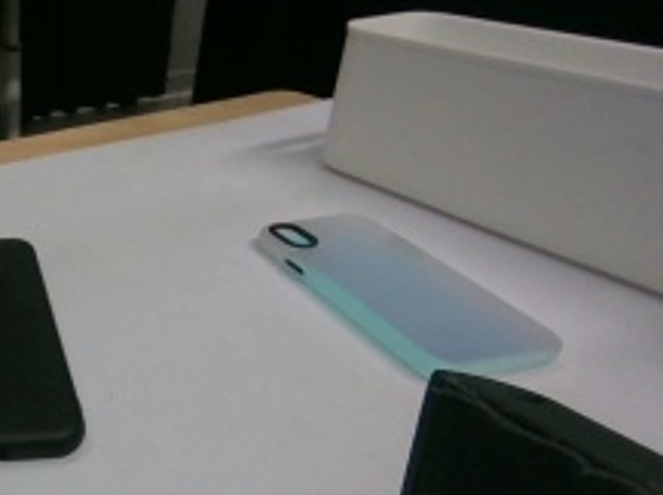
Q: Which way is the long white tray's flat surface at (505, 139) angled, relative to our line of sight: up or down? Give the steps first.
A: Normal (right, down, forward): (-0.60, 0.26, -0.76)
Result: Down
